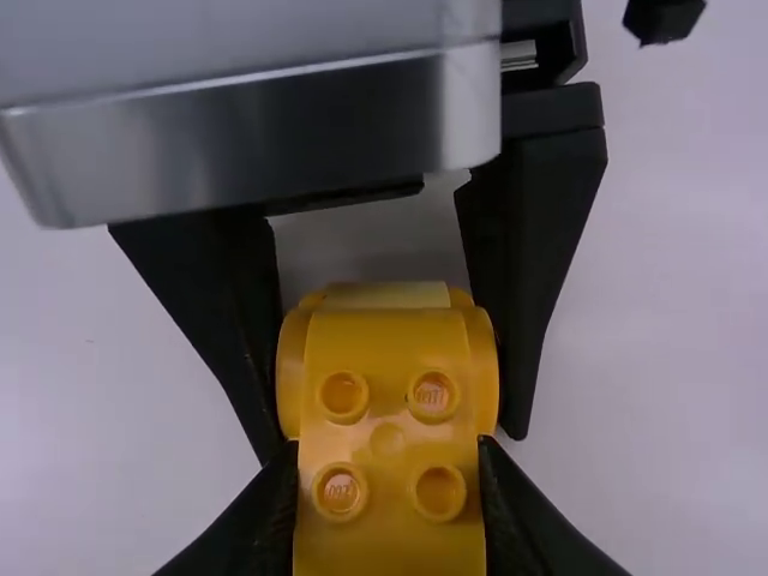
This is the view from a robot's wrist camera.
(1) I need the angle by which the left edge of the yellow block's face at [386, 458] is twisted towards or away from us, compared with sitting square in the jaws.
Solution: 1 deg away from us
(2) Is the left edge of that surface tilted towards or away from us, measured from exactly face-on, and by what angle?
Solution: 1 deg away from us
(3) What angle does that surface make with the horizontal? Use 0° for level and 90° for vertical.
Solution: 3 deg
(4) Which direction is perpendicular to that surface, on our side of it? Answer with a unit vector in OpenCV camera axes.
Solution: x=-0.03, y=-0.37, z=-0.93
